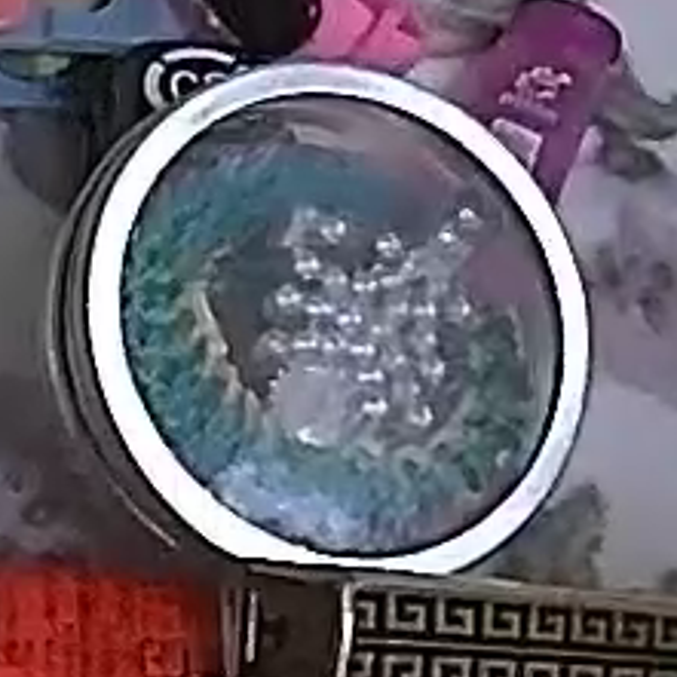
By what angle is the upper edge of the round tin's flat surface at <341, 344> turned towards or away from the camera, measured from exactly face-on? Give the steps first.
Normal (right, down, forward): (0.30, -0.29, -0.91)
Result: Away by 18 deg

